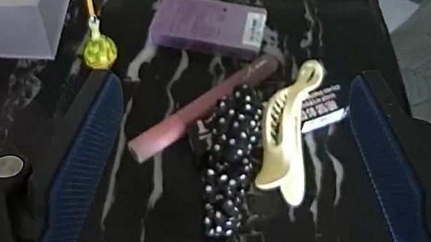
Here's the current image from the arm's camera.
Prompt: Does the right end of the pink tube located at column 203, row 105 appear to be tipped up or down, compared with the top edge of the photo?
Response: up

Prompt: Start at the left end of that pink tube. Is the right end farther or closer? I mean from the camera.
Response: farther

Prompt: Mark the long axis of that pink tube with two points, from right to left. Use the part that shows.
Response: column 273, row 54 and column 132, row 154

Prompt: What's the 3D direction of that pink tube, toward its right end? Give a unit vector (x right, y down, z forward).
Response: (0.74, -0.56, 0.38)

